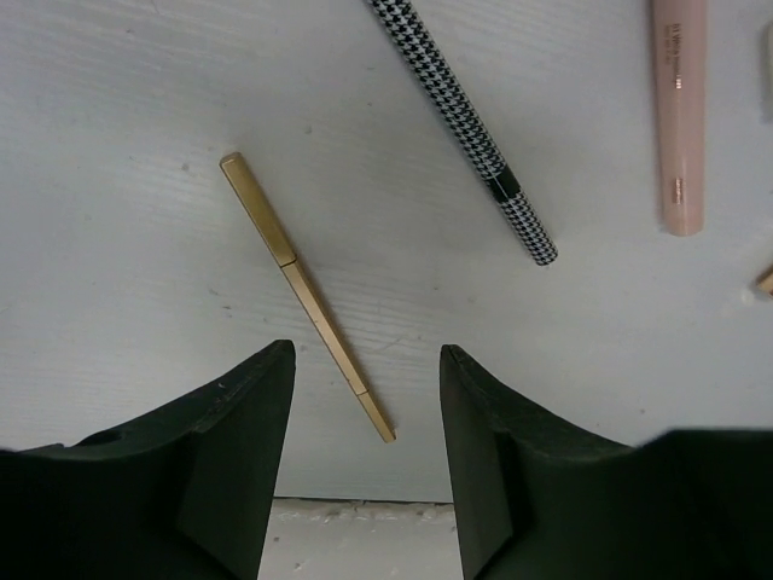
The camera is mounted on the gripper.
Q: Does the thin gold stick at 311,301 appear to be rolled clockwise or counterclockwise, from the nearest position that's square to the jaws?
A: CCW
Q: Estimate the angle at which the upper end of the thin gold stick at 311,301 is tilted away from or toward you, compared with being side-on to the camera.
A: 39 degrees toward
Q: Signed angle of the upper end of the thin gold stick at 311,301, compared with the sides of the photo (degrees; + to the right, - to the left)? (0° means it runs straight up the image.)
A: -30
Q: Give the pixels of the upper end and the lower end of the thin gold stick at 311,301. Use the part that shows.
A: 228,155 and 392,441
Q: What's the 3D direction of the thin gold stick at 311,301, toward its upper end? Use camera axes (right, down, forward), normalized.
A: (-0.32, -0.73, -0.60)
